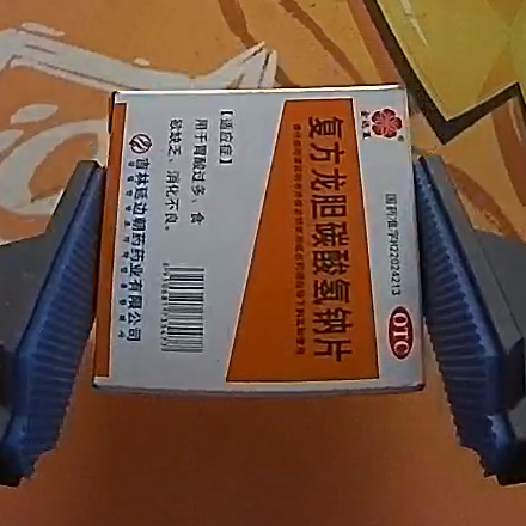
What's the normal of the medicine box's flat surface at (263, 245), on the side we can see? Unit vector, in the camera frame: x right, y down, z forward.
[-0.03, -0.18, -0.98]

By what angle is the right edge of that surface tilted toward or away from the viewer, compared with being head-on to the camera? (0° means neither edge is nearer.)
2 deg toward

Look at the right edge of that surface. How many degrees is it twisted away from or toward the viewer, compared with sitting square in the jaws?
3 deg toward

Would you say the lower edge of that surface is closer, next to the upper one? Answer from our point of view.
Yes

